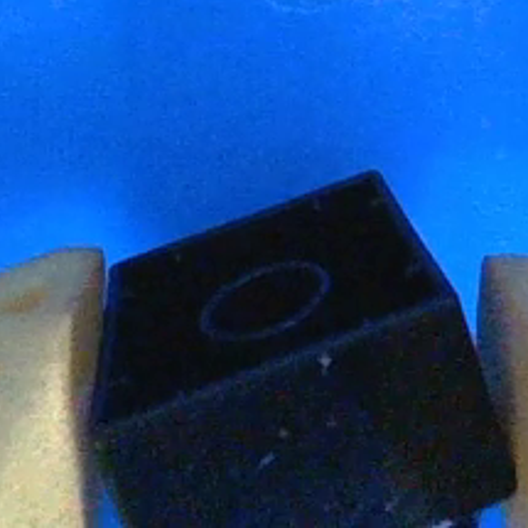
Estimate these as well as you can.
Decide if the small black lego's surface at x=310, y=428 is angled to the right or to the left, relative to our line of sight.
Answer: Right.
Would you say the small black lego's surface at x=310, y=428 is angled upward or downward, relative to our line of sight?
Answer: Down.
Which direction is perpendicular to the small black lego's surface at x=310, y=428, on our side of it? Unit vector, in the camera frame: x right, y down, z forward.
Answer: x=0.17, y=0.33, z=-0.93
